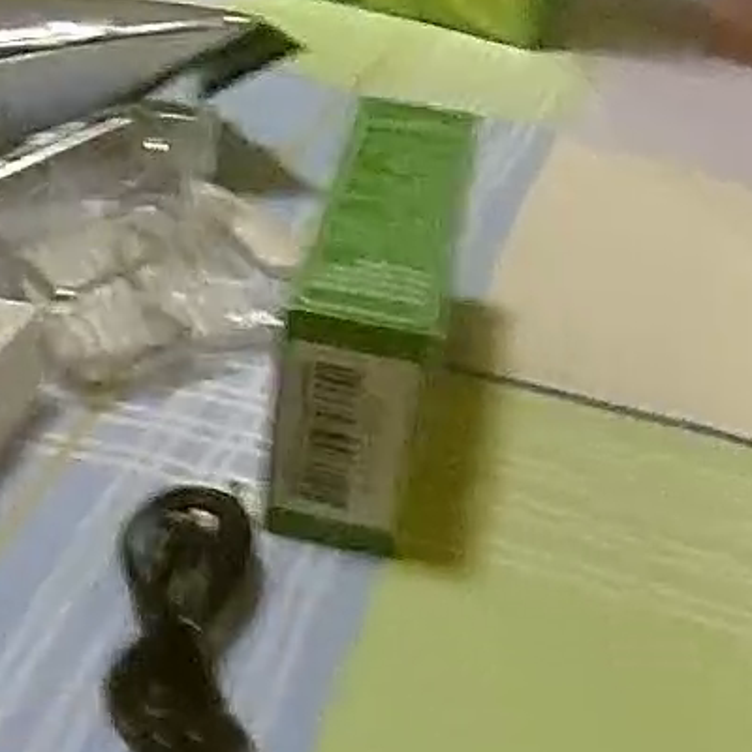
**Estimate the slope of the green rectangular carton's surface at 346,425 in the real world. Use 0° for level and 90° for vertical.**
89°.

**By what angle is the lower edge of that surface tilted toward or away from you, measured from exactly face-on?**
Away from me by 33°.

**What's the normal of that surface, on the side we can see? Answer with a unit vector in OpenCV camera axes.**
(-0.11, 0.50, -0.86)

